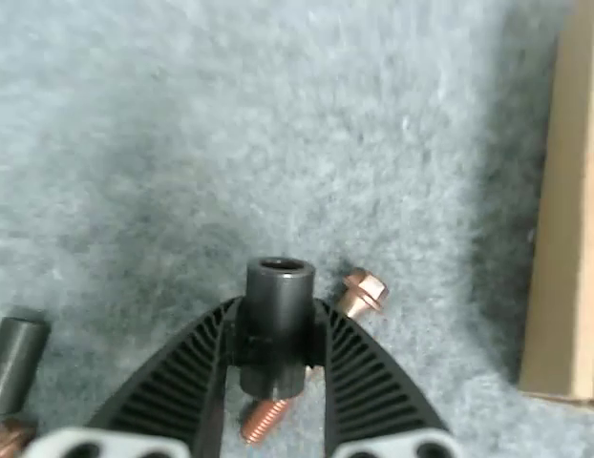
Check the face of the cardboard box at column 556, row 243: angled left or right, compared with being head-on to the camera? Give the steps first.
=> Normal (right, down, forward): x=-0.96, y=-0.20, z=0.21
Result: left
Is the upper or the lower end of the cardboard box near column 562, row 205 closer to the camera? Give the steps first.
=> Ends: lower column 548, row 398; upper column 574, row 1
Axis, upper to lower (right, down, forward): x=-0.26, y=0.92, z=-0.31
Result: lower
